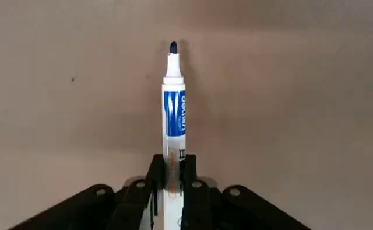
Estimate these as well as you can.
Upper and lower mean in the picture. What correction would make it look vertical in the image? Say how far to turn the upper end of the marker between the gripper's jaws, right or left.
0°.
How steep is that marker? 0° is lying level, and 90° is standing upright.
21°.
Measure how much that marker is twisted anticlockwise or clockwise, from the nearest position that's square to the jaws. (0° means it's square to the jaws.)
0°.
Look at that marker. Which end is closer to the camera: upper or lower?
Upper.
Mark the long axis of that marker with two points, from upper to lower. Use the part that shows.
(173, 41) and (174, 229)
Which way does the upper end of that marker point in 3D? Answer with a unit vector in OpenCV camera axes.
(0.00, -0.99, -0.13)
